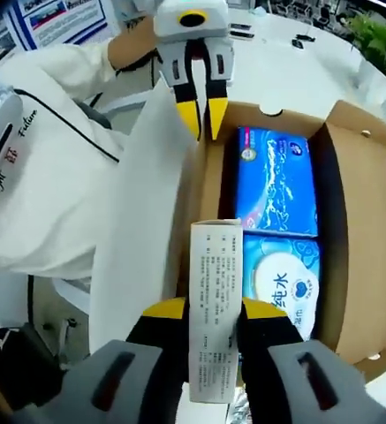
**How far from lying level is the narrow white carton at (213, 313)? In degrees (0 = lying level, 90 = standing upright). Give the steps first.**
Ends: lower (210, 403); upper (215, 220)
Axis, upper to lower (right, down, forward): x=-0.04, y=0.97, z=-0.25
Up: x=-0.09, y=-0.30, z=-0.95
Result: 3°

